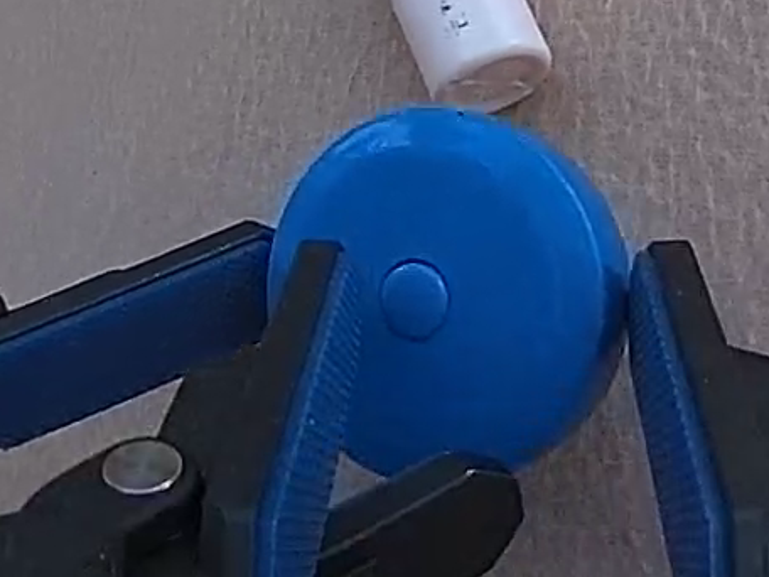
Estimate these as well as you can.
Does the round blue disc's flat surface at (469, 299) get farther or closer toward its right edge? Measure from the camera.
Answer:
Closer
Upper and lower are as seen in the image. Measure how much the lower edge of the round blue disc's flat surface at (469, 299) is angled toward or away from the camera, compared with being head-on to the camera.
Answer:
8° away
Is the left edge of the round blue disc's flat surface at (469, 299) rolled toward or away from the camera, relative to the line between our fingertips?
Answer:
Away
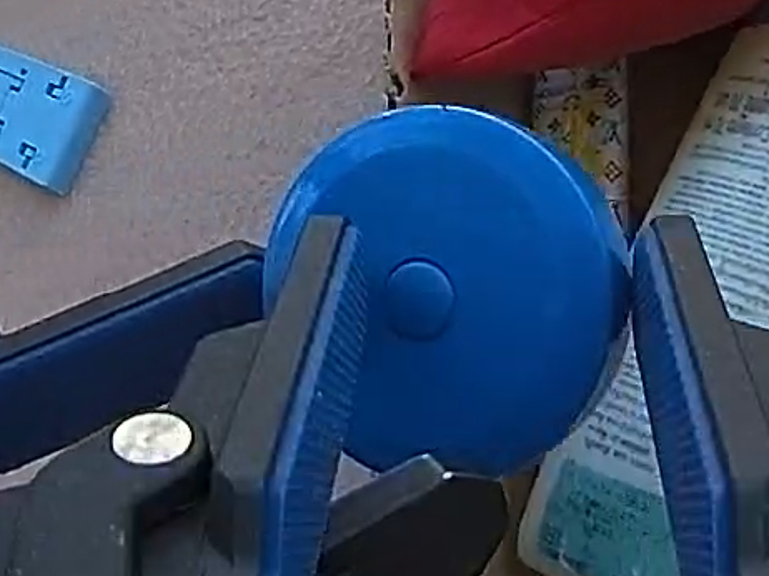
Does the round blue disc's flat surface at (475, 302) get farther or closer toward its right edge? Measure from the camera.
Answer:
Closer
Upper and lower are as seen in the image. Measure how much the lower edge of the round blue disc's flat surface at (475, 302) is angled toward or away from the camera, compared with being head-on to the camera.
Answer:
7° away
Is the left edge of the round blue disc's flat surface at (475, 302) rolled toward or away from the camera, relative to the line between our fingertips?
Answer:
Away
